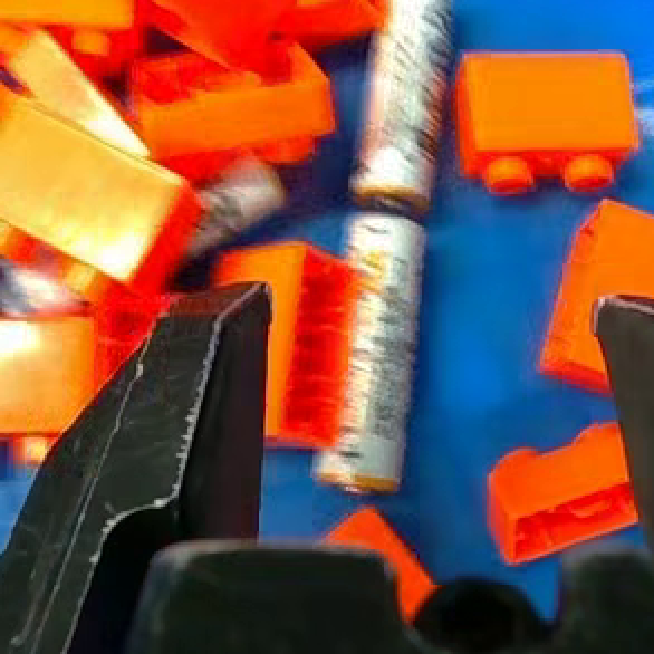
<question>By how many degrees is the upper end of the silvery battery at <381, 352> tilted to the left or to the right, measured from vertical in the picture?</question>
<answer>right by 4 degrees</answer>
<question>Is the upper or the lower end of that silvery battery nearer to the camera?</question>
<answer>lower</answer>
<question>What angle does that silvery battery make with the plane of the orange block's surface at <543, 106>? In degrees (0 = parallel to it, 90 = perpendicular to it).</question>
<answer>5 degrees</answer>
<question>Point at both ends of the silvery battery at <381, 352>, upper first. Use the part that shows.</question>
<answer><392, 214> and <371, 493></answer>
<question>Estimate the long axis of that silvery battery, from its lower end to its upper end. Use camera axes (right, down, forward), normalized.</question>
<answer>(0.09, -0.95, 0.29)</answer>
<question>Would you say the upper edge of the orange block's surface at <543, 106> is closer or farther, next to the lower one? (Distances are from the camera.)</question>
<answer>farther</answer>
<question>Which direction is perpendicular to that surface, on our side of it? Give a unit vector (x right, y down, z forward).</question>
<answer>(0.03, -0.19, -0.98)</answer>
